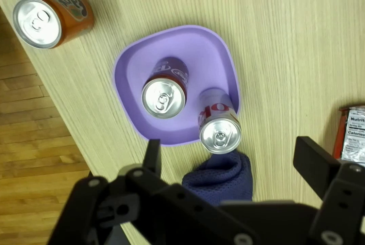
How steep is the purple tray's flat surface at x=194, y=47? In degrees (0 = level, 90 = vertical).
1°.
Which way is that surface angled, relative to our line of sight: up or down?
Down.
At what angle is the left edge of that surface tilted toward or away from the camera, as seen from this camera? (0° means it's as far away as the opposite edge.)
2° away.
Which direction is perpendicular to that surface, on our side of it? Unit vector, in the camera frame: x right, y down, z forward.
x=-0.07, y=0.45, z=-0.89
